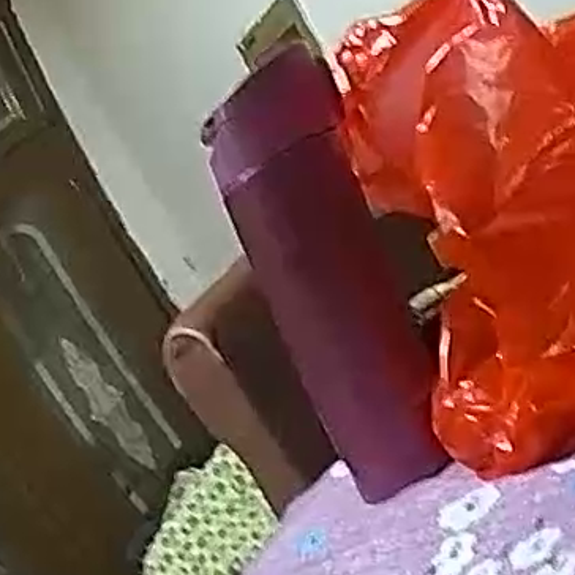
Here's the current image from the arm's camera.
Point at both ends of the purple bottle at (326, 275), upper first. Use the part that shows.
(250, 67) and (420, 480)
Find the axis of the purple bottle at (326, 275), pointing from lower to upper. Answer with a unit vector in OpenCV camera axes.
[-0.45, -0.89, 0.03]
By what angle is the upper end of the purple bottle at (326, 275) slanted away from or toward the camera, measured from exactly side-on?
away from the camera by 1°
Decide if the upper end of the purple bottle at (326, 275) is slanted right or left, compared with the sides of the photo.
left
